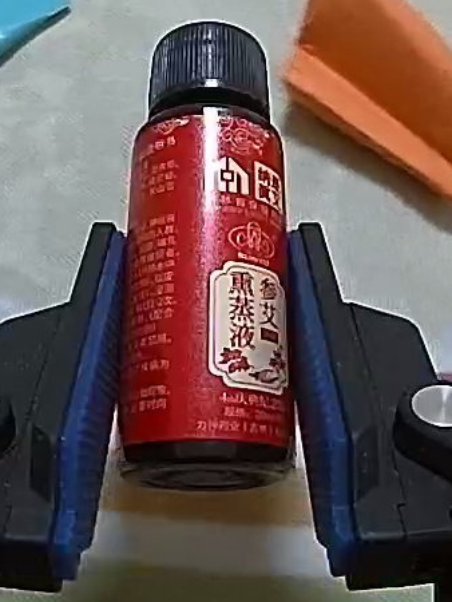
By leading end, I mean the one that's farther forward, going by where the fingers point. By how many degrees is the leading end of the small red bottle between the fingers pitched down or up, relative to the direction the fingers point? Up by 35 degrees
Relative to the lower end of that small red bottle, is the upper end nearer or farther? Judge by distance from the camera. Farther
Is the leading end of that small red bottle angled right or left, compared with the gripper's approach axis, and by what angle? 0 degrees
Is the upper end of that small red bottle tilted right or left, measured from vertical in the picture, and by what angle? 0 degrees
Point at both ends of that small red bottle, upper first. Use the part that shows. (205, 21) and (206, 489)
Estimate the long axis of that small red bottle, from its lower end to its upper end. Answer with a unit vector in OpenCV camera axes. (-0.01, -0.92, 0.39)
